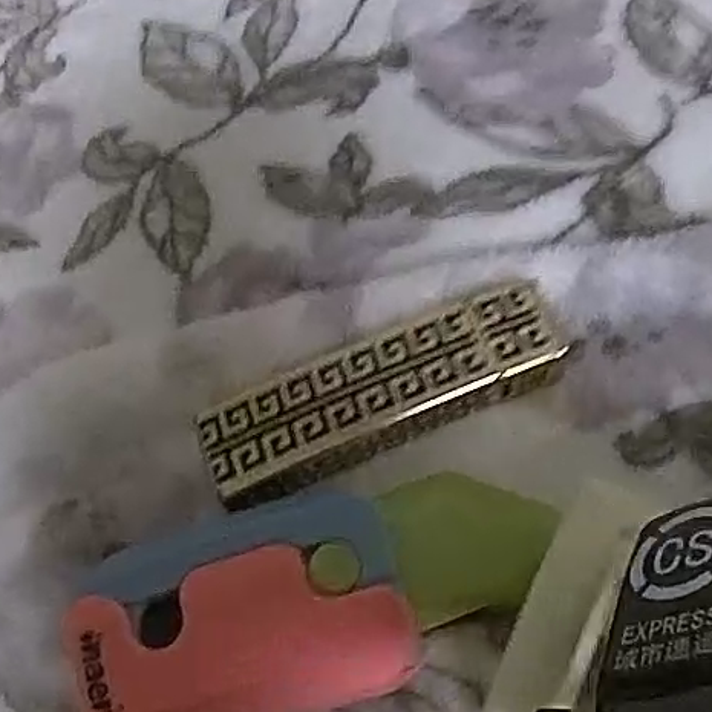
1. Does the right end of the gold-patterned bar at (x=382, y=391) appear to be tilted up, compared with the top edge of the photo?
yes
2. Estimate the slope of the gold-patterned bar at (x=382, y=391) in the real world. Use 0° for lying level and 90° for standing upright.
1 degree
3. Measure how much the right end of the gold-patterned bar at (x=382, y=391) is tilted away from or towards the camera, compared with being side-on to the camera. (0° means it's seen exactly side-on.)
0 degrees
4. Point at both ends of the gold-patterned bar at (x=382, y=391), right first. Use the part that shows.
(x=561, y=316) and (x=206, y=471)
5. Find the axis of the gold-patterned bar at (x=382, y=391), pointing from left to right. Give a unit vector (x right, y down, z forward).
(0.92, -0.38, -0.01)
